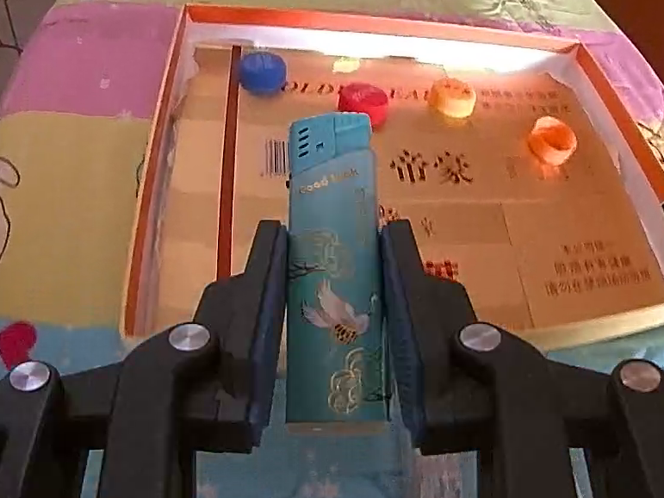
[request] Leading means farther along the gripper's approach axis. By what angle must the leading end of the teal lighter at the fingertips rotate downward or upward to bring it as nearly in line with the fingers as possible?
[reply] turn it down by 36 degrees
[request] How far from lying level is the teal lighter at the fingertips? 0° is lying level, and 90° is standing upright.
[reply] 11 degrees
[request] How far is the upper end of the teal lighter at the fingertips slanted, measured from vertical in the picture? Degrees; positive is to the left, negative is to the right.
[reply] 0
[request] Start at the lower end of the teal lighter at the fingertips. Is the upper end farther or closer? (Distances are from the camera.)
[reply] farther
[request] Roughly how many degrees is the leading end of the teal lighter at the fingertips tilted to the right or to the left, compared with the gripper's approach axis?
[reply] 0 degrees
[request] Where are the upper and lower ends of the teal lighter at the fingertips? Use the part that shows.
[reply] (333, 111) and (335, 424)
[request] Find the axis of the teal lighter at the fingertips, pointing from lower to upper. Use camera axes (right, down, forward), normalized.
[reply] (-0.01, -0.93, 0.38)
